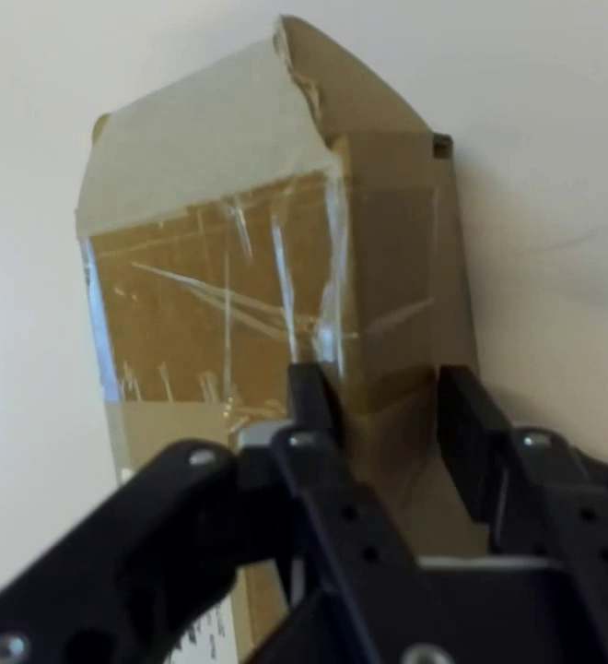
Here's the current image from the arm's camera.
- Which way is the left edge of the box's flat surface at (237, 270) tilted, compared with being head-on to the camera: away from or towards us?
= away
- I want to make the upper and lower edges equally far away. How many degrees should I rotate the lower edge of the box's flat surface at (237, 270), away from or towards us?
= turn it 5° towards us
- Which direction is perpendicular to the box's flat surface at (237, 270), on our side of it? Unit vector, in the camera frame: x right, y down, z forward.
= [-0.62, 0.13, -0.77]
